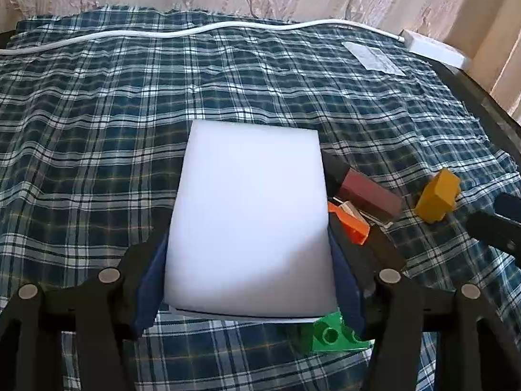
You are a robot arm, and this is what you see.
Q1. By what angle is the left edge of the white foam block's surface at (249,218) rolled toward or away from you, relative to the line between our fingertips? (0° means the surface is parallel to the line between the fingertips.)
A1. toward by 4°

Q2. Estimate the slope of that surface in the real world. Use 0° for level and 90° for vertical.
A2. 8°

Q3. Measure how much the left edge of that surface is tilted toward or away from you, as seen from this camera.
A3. toward by 6°

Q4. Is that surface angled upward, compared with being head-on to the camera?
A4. yes

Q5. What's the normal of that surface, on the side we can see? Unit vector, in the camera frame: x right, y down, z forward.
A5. (0.13, -0.47, -0.87)

